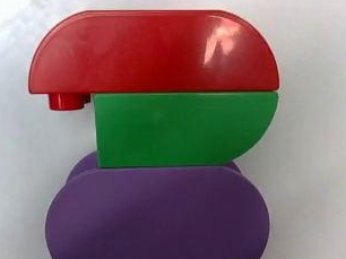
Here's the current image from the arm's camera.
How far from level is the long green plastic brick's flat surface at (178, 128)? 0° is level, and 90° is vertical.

5 degrees

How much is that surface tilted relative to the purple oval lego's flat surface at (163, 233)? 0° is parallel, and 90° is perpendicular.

4 degrees

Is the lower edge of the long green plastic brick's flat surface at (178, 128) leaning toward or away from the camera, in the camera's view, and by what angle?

14 degrees away from the camera

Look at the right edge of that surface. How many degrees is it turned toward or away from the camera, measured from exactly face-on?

5 degrees away from the camera

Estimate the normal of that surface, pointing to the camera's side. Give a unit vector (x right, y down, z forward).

x=0.08, y=0.25, z=-0.97

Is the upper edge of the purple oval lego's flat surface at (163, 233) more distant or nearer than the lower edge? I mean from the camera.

Nearer

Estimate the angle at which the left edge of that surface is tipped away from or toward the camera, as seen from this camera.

4 degrees toward the camera

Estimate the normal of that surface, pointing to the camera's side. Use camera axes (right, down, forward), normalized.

x=0.09, y=0.17, z=-0.98

